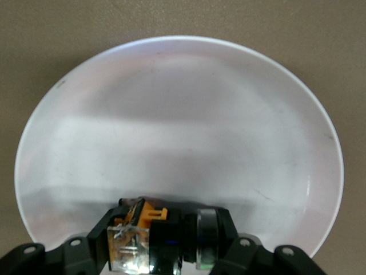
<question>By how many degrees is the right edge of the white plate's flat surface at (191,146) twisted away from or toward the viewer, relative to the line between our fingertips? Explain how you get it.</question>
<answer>Normal (right, down, forward): [0.01, 0.37, -0.93]
Line between the fingertips: [1.00, -0.01, 0.00]
Result: 0°</answer>
